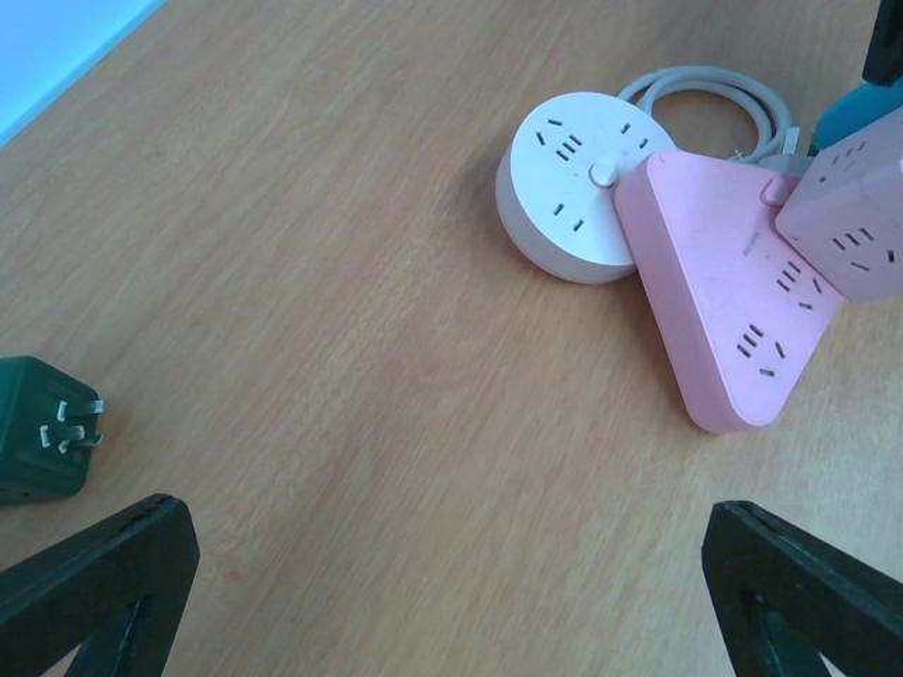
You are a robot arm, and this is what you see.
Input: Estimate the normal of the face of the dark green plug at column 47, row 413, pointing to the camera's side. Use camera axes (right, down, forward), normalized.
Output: (0.99, -0.13, -0.06)
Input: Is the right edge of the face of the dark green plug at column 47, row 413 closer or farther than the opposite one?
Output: Farther.
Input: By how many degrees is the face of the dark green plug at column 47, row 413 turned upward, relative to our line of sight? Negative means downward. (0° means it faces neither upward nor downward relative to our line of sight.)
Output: 7
